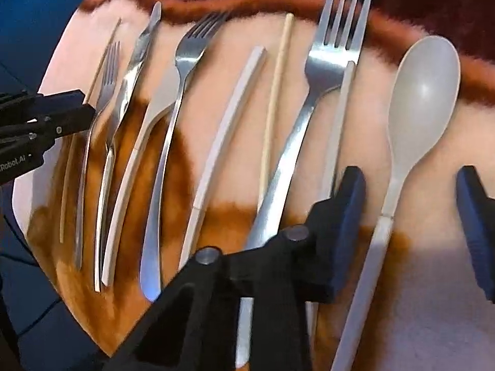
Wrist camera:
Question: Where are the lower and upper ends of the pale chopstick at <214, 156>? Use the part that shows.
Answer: <183, 271> and <261, 46>

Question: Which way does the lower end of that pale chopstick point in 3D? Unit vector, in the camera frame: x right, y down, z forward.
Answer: [-0.33, 0.94, -0.04]

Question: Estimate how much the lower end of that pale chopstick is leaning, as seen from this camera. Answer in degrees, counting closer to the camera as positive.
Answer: 5

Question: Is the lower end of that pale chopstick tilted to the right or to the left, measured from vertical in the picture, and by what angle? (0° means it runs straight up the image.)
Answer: Left by 19 degrees

